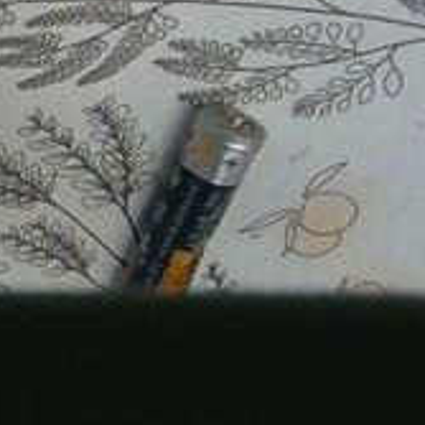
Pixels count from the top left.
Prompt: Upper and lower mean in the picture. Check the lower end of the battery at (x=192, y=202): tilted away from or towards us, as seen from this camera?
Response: away

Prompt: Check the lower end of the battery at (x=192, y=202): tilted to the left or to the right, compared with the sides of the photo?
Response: left

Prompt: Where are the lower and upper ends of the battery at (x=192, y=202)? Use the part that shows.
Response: (x=145, y=295) and (x=239, y=109)

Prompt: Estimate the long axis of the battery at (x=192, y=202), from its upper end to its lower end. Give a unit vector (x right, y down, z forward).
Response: [-0.40, 0.80, 0.45]

